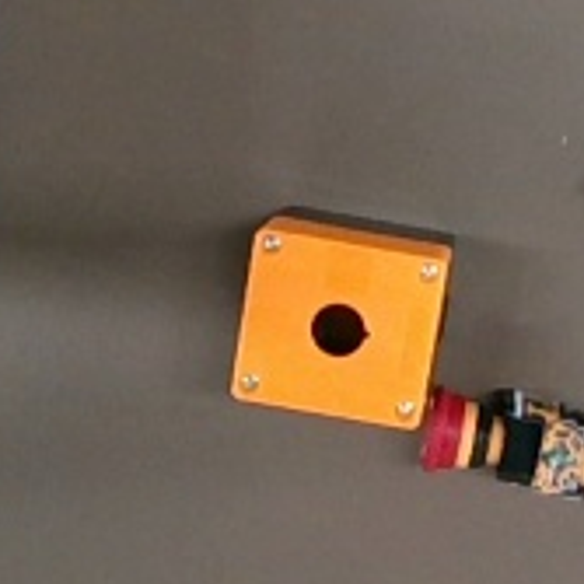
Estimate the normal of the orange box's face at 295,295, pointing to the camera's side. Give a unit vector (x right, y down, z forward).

x=-0.13, y=0.21, z=-0.97

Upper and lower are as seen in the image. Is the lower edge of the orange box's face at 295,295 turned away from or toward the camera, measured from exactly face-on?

Away.

